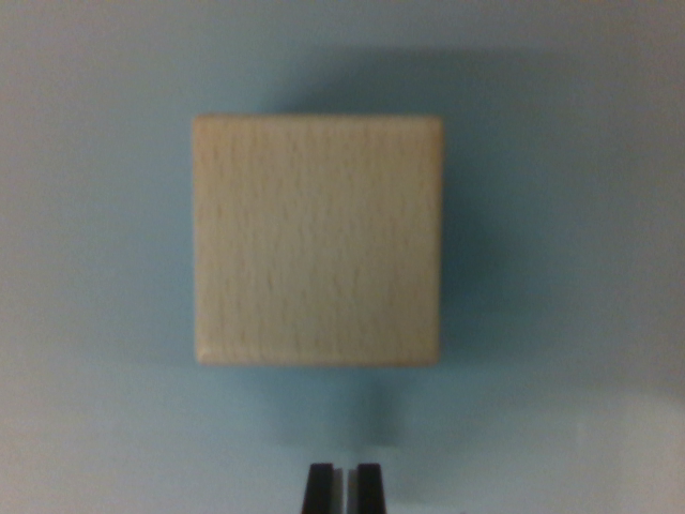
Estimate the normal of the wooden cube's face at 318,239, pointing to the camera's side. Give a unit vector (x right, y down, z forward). (-0.01, 0.09, -1.00)
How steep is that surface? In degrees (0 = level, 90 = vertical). 0°
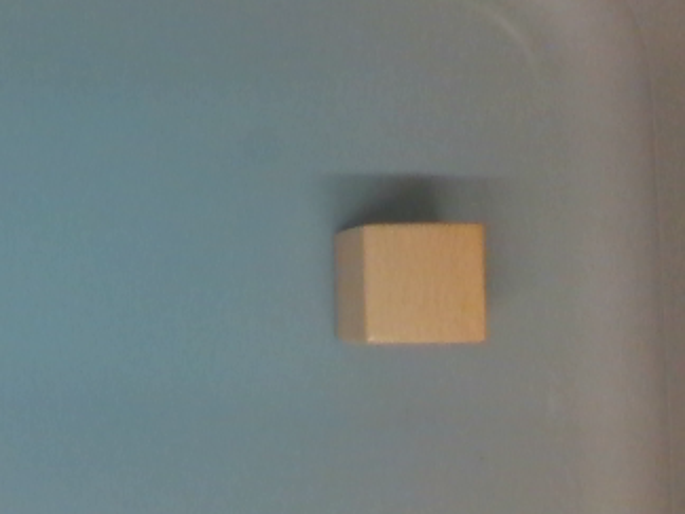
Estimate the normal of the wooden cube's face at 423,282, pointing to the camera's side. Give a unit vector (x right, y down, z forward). (0.24, -0.03, -0.97)
